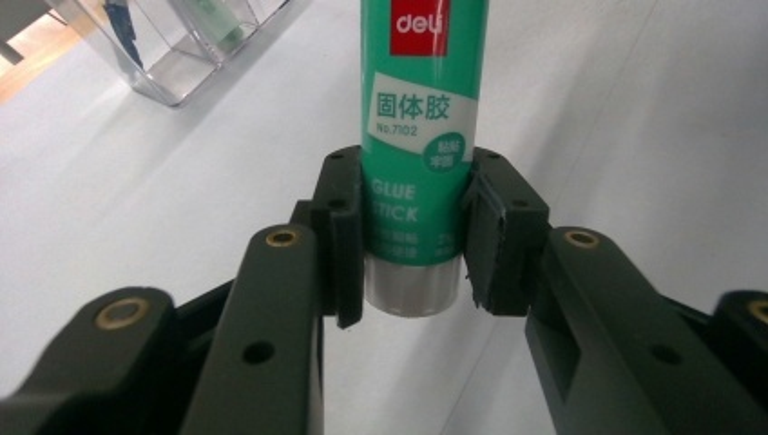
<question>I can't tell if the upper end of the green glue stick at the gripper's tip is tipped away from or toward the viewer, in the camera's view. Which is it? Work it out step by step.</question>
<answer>Ends: upper x=421, y=0; lower x=413, y=316
Axis, lower to upper (right, down, forward): x=0.00, y=-0.93, z=-0.36
Result: Toward.</answer>
